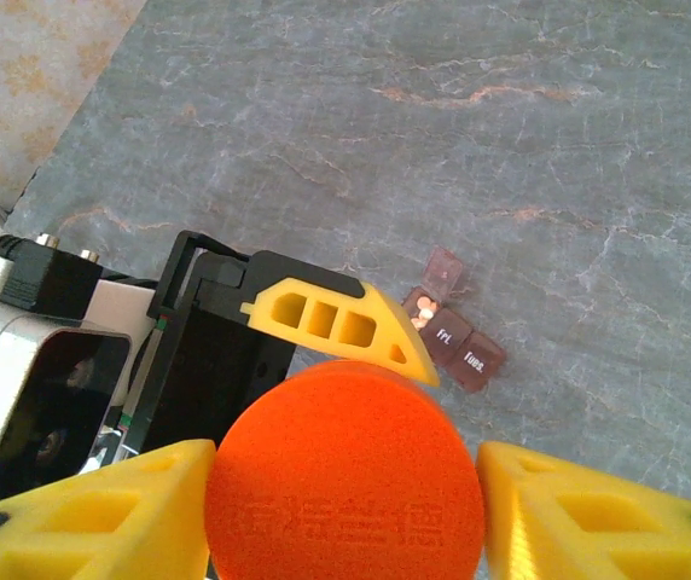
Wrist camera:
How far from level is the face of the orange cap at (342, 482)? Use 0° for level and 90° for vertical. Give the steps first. Normal (right, down, forward): [-0.07, -0.13, -0.99]
Up: [-0.39, -0.17, -0.91]
Result: 19°.
